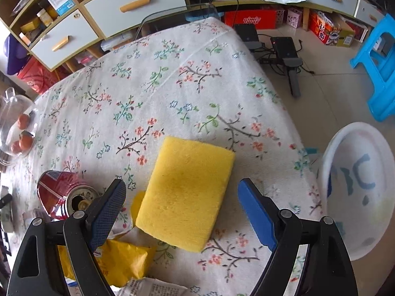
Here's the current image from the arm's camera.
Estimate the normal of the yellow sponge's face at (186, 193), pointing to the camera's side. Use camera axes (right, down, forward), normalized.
[-0.14, -0.26, -0.96]

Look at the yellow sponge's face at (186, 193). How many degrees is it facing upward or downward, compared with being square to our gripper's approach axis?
Up by 34°.

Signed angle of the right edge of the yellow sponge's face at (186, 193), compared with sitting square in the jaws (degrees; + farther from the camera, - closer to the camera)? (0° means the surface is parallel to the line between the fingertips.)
-13

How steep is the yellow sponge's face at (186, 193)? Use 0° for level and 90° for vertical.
2°.

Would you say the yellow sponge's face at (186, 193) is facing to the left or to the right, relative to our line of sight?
Left.

